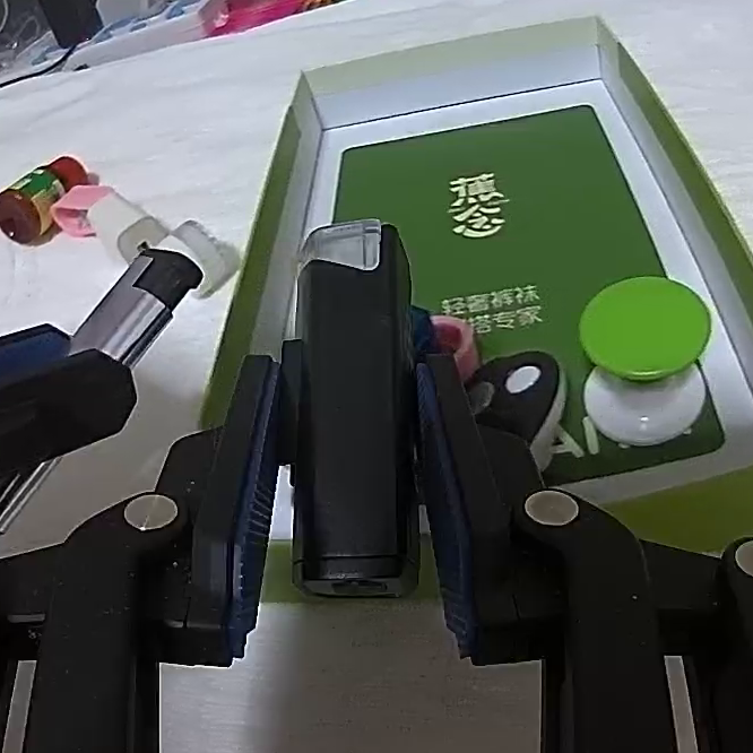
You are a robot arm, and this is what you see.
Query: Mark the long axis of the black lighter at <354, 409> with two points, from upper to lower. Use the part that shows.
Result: <358, 221> and <348, 596>
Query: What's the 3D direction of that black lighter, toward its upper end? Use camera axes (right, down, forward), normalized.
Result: [0.01, -0.94, 0.35]
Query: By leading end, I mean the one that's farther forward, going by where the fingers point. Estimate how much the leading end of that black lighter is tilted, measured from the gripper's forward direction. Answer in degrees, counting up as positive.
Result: 40
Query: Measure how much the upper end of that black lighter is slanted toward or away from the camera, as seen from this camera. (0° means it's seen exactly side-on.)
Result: 19° away.
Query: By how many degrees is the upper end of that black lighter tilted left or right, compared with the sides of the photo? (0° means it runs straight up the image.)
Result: 2° right.
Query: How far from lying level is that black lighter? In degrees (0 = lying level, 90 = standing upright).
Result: 19°.
